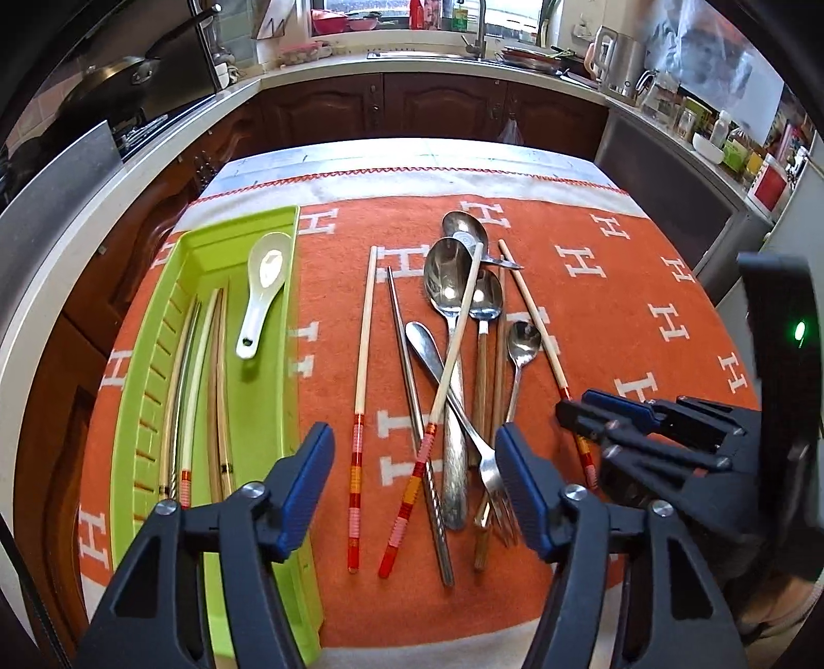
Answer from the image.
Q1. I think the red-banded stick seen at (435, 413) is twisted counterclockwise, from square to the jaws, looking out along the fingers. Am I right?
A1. Nope.

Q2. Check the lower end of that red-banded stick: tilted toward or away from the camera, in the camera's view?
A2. Toward.

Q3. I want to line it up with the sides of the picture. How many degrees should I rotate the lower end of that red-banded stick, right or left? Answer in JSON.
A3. {"turn": "right", "degrees": 17}

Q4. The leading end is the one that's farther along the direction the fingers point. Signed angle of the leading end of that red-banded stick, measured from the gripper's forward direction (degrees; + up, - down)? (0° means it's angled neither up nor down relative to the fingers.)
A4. 47

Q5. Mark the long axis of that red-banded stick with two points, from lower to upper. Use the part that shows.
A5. (381, 577) and (481, 244)

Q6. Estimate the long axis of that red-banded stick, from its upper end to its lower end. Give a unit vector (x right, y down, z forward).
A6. x=-0.30, y=0.82, z=-0.49

